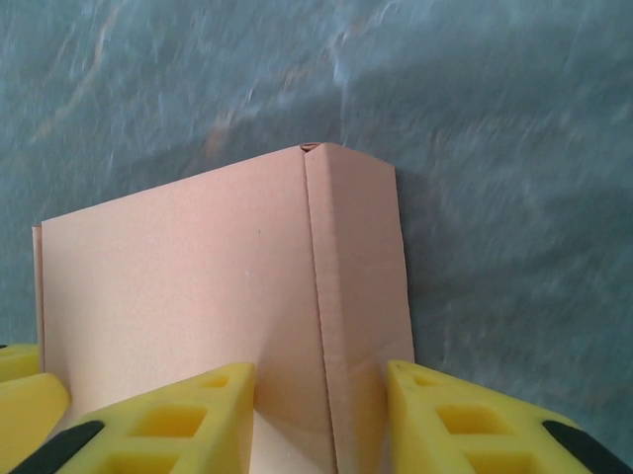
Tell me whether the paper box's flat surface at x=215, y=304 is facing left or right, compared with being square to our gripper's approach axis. left
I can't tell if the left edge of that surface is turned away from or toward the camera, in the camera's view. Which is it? away
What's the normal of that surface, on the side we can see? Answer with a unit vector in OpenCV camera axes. (-0.55, 0.00, -0.84)
